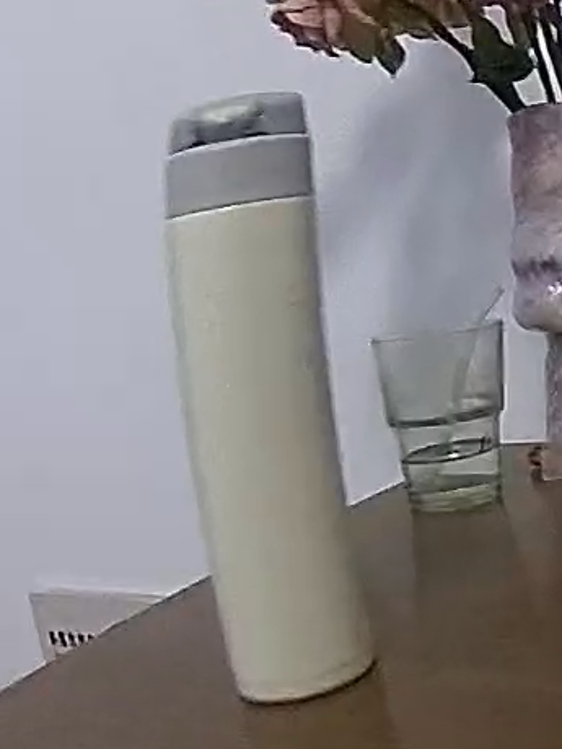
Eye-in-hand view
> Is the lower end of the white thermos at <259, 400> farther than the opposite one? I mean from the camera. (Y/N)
Y
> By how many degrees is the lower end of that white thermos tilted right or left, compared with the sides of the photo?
6 degrees right
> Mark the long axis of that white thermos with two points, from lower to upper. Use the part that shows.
<309, 701> and <243, 96>
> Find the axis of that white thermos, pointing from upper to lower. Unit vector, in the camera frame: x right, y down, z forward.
[0.13, 0.98, 0.12]
